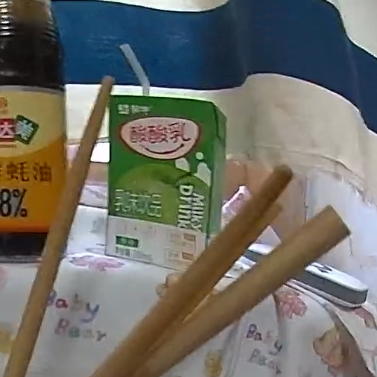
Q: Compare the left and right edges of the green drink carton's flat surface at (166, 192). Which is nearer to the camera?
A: The right edge.
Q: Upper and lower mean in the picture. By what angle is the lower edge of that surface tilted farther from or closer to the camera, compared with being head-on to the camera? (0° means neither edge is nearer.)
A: Closer to the camera by 3°.
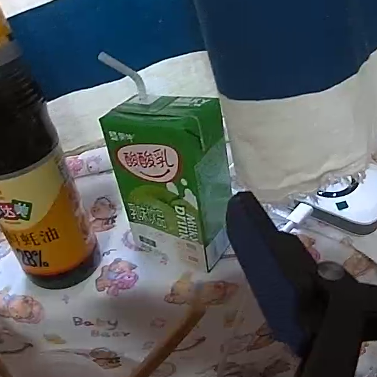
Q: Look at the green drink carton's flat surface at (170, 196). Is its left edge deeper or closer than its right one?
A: Deeper.
